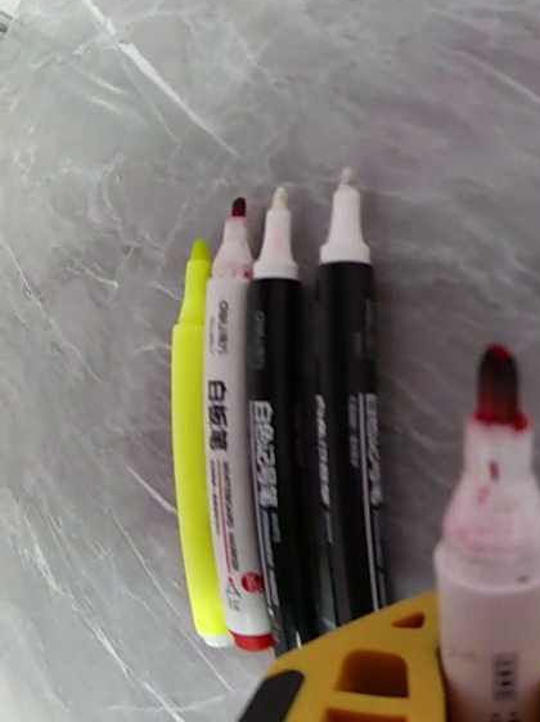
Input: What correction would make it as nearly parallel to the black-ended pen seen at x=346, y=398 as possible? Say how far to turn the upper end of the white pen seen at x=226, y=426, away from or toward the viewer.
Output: 0 degrees
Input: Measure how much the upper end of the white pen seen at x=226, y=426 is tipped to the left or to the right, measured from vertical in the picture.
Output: 3 degrees left
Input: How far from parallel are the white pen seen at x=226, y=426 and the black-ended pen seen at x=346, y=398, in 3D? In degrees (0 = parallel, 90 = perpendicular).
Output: 0 degrees
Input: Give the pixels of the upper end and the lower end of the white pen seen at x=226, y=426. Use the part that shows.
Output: x=234, y=198 and x=255, y=650
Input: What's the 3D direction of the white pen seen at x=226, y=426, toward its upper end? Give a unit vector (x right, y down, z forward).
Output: (0.00, -1.00, 0.06)
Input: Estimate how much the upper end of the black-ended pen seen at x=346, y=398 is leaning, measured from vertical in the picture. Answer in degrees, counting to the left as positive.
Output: 1
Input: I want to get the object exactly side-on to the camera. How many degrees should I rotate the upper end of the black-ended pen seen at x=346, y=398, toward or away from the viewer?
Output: 0 degrees
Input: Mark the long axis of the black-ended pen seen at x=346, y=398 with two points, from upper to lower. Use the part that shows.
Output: x=351, y=170 and x=362, y=622
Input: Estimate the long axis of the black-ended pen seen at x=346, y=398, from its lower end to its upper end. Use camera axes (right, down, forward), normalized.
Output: (0.01, -1.00, 0.06)
